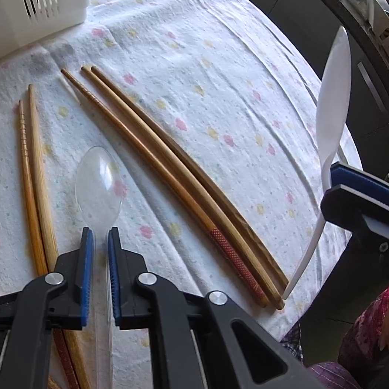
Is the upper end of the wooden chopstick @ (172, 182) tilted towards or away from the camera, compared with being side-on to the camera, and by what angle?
7° towards

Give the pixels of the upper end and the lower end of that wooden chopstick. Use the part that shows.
(61, 69) and (266, 304)

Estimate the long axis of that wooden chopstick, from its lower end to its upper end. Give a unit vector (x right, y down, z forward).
(-0.65, -0.74, -0.18)

